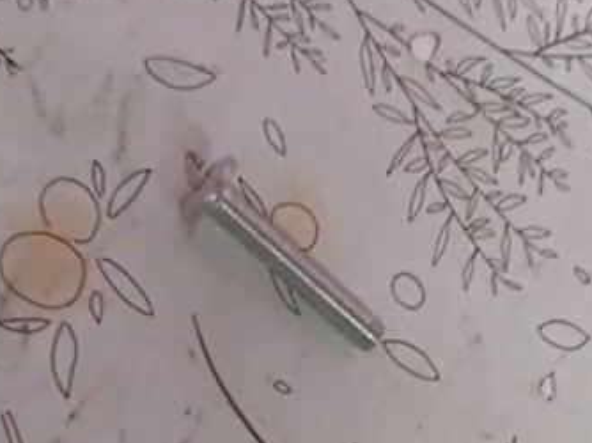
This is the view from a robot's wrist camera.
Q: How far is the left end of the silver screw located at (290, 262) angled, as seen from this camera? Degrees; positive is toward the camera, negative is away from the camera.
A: 6
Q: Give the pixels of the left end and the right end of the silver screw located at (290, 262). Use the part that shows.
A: (197, 176) and (380, 345)
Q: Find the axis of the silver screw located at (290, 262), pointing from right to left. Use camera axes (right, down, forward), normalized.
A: [-0.75, -0.65, -0.09]
